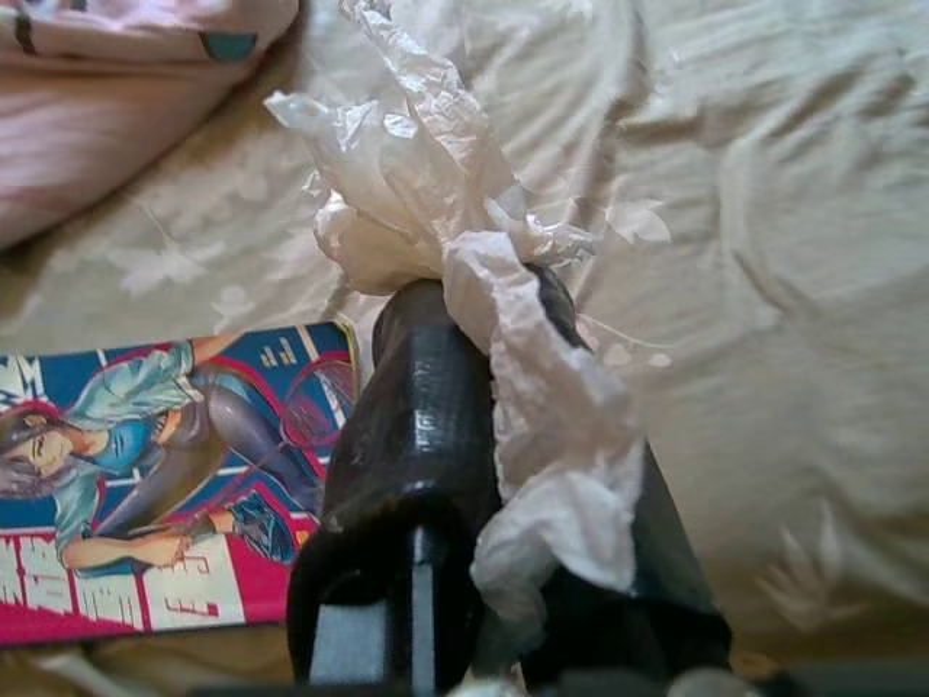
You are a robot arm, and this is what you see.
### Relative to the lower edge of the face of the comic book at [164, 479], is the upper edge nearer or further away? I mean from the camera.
Further away

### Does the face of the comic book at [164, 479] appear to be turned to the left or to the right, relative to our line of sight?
Left

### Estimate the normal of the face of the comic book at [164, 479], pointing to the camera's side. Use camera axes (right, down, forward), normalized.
[-0.08, -0.40, -0.91]

